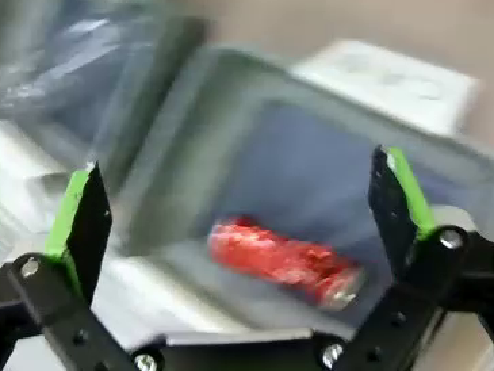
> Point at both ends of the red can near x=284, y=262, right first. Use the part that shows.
x=360, y=288 and x=209, y=233
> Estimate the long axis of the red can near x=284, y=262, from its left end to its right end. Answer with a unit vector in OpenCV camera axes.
(0.91, 0.33, -0.26)
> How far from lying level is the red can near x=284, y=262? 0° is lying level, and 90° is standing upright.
5 deg
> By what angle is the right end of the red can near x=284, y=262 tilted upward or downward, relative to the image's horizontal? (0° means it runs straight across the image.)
Downward by 20 deg
